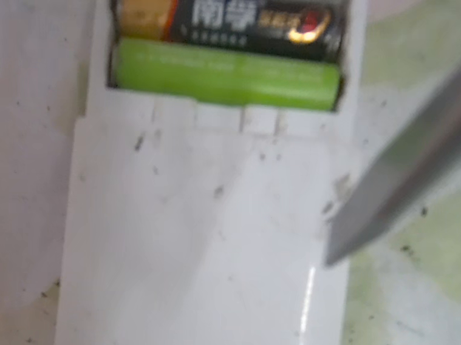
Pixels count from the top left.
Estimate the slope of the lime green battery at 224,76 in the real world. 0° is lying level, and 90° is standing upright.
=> 10 degrees
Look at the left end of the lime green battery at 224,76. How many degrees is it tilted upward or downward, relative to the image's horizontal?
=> 7 degrees up
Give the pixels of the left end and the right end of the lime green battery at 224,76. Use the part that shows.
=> 112,63 and 338,90
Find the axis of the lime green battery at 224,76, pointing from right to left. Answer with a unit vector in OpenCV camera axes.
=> (-0.99, -0.14, -0.02)
